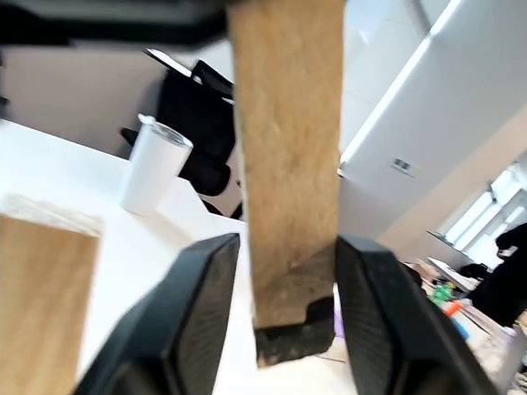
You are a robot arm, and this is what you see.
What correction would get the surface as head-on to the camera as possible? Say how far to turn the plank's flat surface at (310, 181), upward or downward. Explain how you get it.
Normal (right, down, forward): [0.08, 0.12, -0.99]
Result: turn it 4° upward
